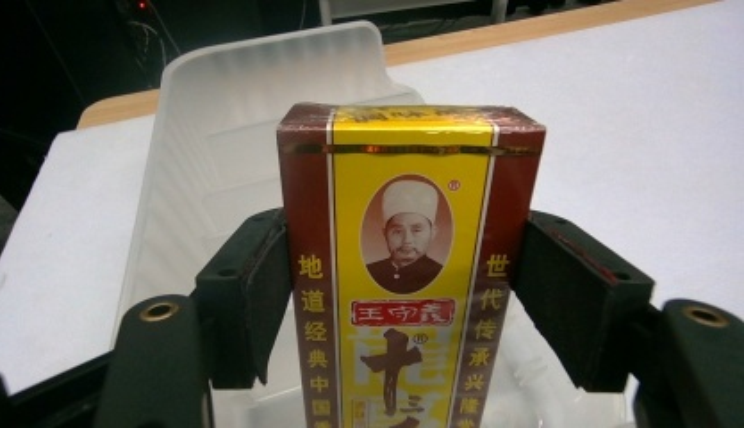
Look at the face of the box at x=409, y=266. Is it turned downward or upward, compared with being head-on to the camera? down
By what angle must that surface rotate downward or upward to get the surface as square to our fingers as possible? turn it up by 6 degrees
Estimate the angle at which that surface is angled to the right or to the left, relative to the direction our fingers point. right by 1 degree
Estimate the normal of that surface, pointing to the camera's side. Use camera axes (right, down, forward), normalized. x=0.03, y=0.41, z=-0.91
